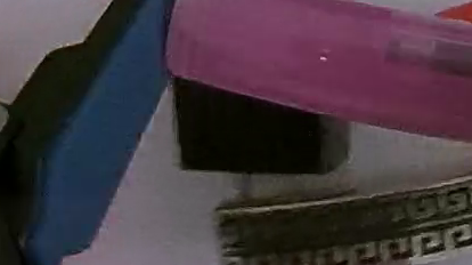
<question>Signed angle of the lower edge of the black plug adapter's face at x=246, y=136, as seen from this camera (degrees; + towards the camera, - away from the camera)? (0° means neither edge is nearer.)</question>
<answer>-17</answer>
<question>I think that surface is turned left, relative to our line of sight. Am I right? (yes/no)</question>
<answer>Yes</answer>
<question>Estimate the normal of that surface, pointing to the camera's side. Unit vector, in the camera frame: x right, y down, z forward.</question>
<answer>[-0.34, 0.27, -0.90]</answer>
